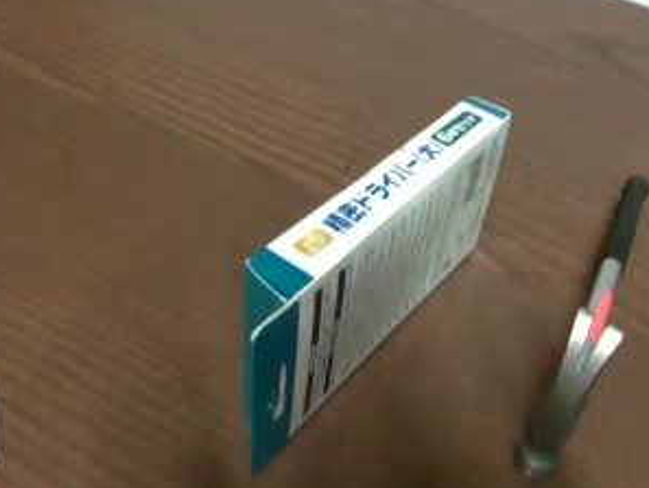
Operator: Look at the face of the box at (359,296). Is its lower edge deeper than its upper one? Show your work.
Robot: Normal (right, down, forward): x=0.76, y=0.49, z=-0.43
Result: yep
